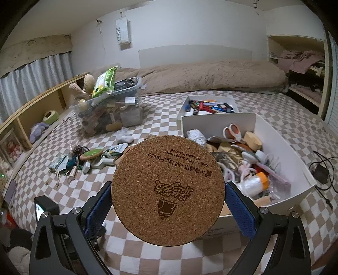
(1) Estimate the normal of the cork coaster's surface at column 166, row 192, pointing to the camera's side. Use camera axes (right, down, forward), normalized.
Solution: [0.05, -0.39, -0.92]
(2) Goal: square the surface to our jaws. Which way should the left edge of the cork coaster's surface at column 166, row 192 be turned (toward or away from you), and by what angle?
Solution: turn it away from me by 3 deg
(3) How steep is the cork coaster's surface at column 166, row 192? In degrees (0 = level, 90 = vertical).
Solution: 35 deg
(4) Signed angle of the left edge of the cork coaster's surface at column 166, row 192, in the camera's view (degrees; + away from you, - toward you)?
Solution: -2
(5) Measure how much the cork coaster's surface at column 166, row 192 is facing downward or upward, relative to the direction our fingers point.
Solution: up by 34 deg
